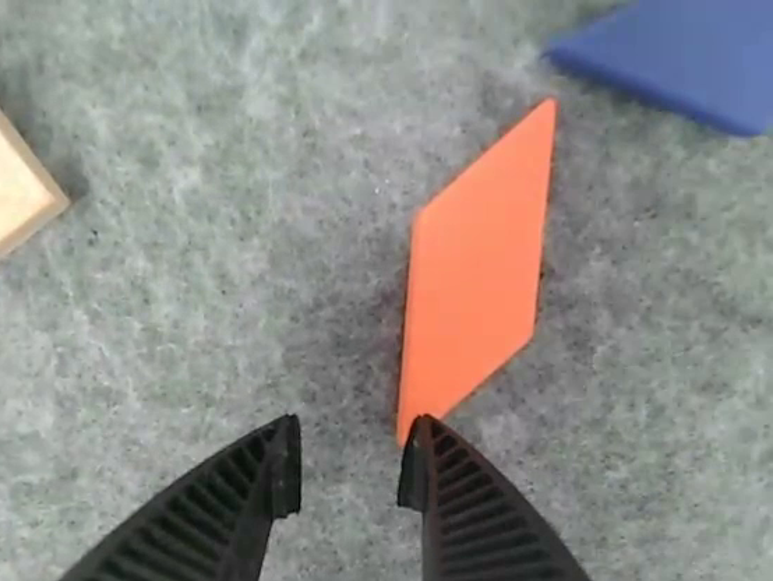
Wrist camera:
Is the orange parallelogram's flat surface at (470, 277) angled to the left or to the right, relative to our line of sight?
Right

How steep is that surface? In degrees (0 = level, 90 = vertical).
1 deg

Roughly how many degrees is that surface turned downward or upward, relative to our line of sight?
3 deg down

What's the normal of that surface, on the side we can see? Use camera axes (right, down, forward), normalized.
x=0.11, y=0.07, z=-0.99

